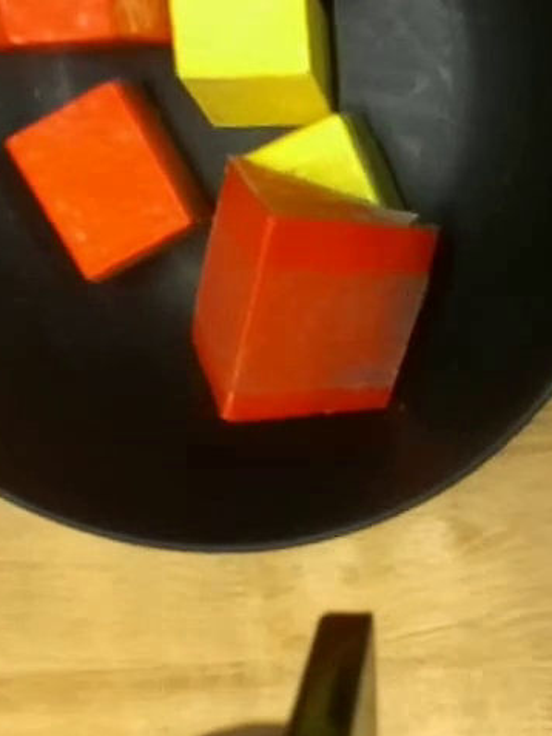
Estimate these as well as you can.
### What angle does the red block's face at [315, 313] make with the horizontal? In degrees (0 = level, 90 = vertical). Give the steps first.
Normal (right, down, forward): [0.62, 0.38, -0.69]
Up: [-0.29, 0.23, -0.93]
Result: 57 degrees.

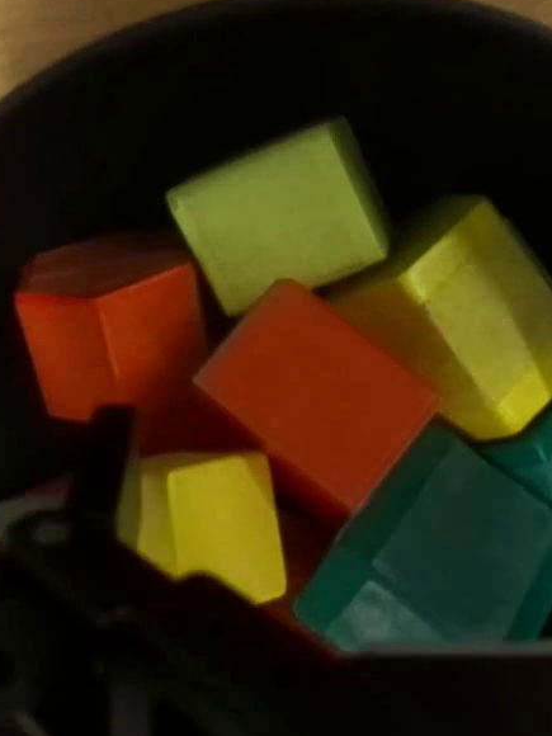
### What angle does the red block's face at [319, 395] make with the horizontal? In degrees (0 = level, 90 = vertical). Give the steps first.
Normal (right, down, forward): [0.14, -0.14, -0.98]
Up: [0.06, 0.32, -0.95]
Result: 27 degrees.

